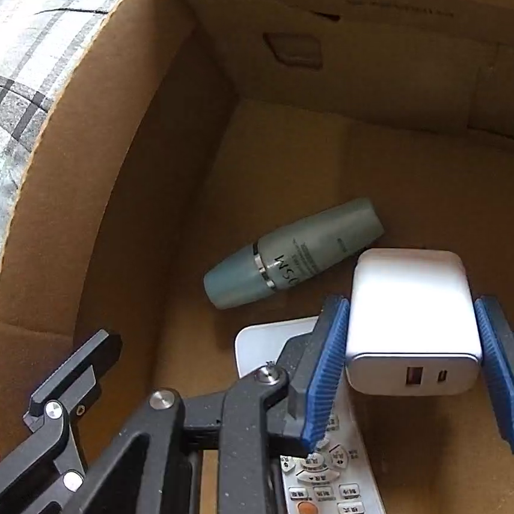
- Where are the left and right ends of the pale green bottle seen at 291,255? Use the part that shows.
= 207,296 and 377,215
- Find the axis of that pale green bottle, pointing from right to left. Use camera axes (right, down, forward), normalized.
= [-0.87, 0.42, 0.25]
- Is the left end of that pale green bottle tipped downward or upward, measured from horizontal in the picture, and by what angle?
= down by 25°
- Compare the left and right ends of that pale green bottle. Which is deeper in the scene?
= left
